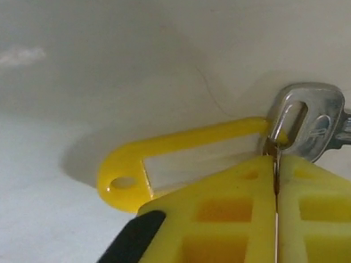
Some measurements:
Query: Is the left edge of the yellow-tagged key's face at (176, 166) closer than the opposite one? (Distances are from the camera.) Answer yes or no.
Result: yes
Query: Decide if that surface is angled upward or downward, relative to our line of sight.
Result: downward
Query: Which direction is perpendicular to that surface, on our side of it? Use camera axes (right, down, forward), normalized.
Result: [0.10, 0.72, -0.69]
